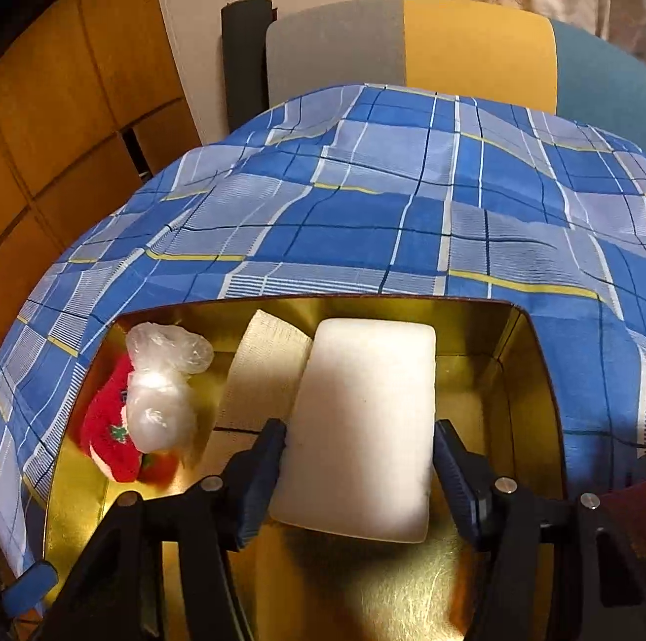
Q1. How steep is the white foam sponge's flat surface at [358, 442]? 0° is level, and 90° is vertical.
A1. 5°

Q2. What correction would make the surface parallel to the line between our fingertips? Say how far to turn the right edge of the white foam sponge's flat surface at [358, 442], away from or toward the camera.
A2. turn it away from the camera by 5°

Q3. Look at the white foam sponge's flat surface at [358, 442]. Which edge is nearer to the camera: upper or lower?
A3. lower

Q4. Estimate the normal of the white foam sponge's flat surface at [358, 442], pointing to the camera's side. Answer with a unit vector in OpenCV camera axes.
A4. (-0.17, -0.67, -0.72)

